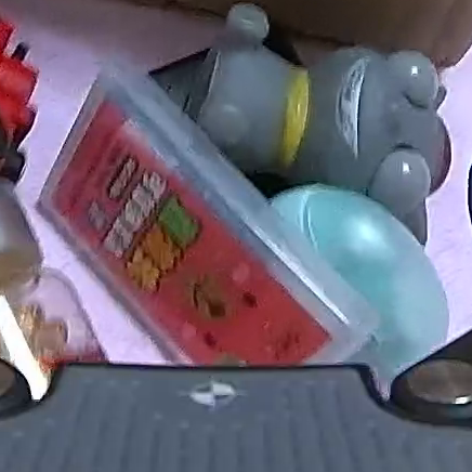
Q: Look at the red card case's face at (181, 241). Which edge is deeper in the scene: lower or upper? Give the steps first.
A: Normal (right, down, forward): x=-0.58, y=0.41, z=-0.70
Result: lower
